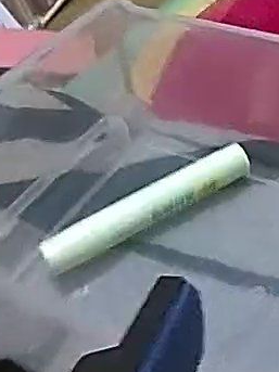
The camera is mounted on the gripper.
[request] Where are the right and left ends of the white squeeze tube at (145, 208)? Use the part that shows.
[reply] (246, 154) and (45, 263)
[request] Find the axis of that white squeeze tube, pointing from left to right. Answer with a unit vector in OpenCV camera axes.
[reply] [0.86, -0.44, 0.25]
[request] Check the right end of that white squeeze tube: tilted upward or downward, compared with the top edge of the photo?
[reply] upward
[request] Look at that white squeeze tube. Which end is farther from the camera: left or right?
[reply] the right end
